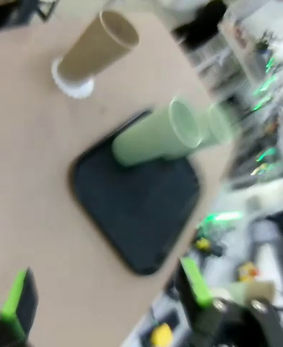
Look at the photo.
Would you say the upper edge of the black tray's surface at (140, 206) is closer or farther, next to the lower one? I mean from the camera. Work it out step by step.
Normal (right, down, forward): (0.70, -0.28, -0.66)
Result: Farther.
